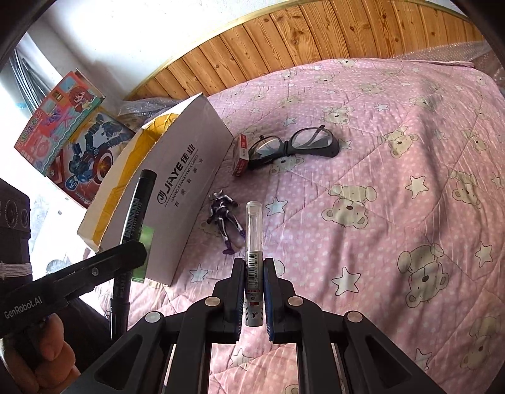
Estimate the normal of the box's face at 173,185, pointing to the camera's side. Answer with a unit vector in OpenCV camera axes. [0.86, -0.01, -0.50]
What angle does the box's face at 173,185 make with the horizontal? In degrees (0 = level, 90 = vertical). 89°.
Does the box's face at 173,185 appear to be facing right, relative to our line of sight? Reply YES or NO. YES
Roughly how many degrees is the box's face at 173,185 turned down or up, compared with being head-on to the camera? Up by 4°.
